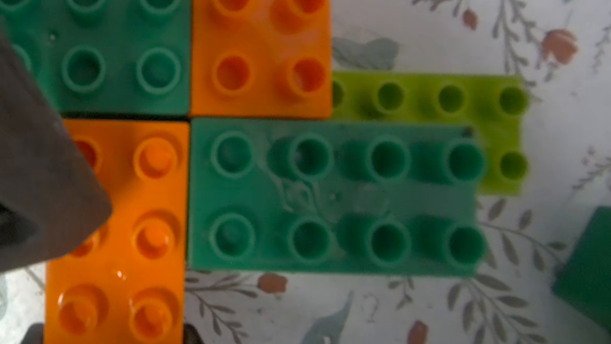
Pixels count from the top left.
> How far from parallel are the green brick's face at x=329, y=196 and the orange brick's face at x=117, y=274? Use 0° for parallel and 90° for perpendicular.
4°.
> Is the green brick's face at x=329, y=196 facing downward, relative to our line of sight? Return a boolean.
True
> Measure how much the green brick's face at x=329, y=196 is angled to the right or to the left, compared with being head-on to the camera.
Right by 31°.
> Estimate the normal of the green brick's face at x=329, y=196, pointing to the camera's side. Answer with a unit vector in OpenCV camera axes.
[0.46, 0.09, -0.88]
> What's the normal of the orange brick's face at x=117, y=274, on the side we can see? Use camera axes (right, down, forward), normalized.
[0.48, 0.02, -0.88]
